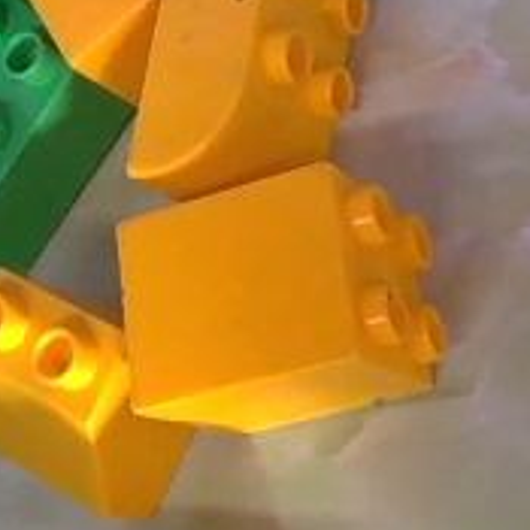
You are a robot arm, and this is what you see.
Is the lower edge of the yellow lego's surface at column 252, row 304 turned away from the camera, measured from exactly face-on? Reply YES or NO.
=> NO
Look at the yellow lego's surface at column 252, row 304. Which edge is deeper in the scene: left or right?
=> The left edge
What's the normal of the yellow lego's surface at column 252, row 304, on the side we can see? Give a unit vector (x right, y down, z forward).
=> x=-0.48, y=-0.23, z=-0.85
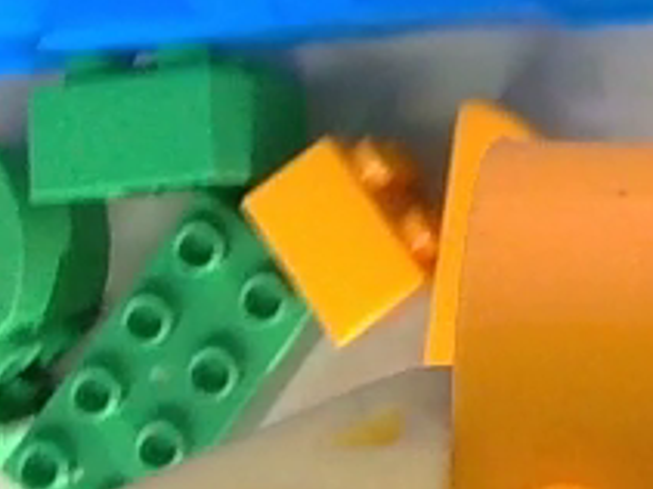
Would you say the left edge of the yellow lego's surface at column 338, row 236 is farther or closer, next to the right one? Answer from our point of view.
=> Farther
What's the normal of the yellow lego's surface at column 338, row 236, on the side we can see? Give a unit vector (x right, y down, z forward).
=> x=-0.31, y=0.04, z=-0.95
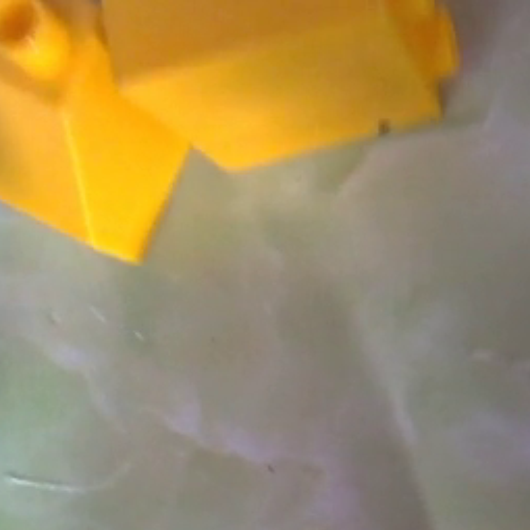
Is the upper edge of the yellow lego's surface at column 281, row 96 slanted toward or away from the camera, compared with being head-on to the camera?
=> Toward the camera
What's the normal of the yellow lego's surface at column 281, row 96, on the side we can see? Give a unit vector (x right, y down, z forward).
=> x=0.12, y=0.94, z=-0.31
